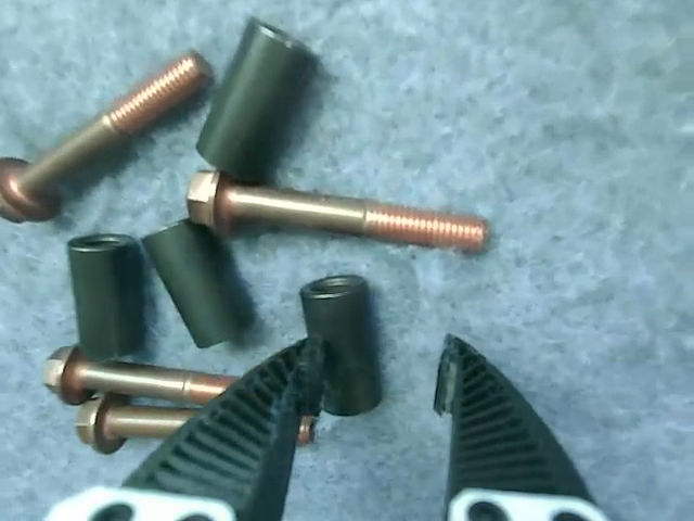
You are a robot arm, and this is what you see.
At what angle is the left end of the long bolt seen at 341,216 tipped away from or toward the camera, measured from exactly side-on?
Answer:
away from the camera by 10°
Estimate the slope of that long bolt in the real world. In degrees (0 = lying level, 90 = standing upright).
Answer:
6°
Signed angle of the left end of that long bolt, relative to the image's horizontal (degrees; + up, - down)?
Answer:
8
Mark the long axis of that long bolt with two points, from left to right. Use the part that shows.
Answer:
187,195 and 489,236
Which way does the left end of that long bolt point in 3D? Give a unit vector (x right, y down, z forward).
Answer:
x=-0.98, y=-0.14, z=0.13
